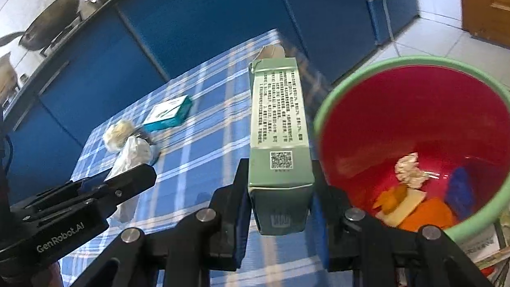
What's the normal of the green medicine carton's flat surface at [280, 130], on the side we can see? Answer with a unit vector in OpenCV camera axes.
[-0.06, -0.60, -0.79]
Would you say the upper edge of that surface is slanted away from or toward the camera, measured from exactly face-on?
Away
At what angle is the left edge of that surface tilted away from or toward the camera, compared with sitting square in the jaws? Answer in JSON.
{"direction": "toward", "degrees": 1}
